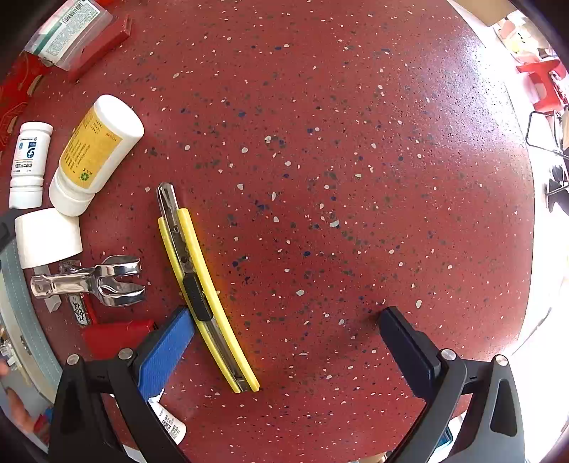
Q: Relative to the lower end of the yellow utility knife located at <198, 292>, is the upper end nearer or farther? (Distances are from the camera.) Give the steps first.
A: Ends: upper <163, 182>; lower <250, 394>
Axis, lower to upper (right, down, forward): (-0.27, -0.95, -0.12)
Result: Nearer.
